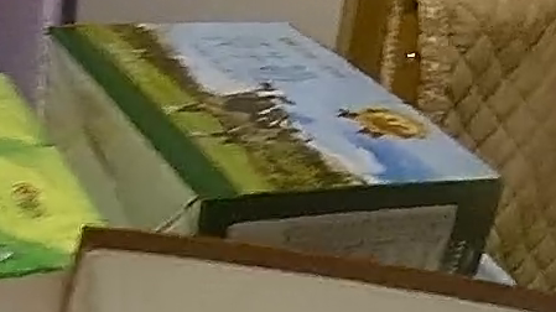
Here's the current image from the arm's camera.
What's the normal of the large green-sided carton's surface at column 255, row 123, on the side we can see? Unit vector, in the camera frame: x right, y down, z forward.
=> x=0.16, y=-0.89, z=-0.42
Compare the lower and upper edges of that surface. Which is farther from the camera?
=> upper
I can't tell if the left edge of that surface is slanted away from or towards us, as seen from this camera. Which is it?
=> towards
